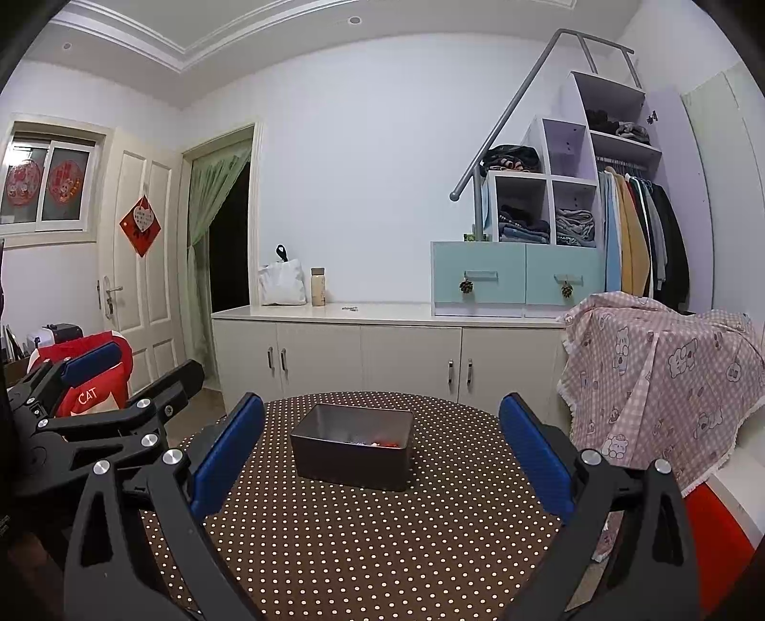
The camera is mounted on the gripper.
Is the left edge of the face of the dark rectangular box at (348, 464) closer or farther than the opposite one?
farther
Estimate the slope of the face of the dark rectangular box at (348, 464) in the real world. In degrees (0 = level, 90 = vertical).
89 degrees
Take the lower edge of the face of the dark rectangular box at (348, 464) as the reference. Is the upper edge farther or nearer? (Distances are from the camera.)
nearer
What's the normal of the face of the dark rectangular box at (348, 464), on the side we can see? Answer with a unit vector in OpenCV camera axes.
(-0.27, 0.13, -0.95)
